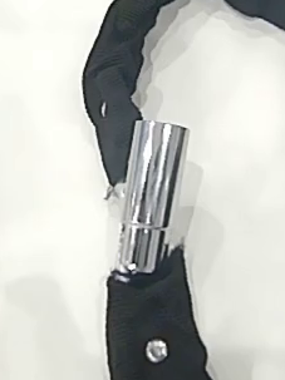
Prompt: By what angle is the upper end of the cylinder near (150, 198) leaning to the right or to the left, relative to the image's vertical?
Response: To the right by 8°.

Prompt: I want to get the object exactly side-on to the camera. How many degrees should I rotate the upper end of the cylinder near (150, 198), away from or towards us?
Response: Turn it away from us by 1°.

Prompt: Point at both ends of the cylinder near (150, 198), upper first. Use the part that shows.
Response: (160, 121) and (139, 276)

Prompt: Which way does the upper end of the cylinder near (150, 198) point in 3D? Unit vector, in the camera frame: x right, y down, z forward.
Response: x=0.14, y=-0.99, z=0.00

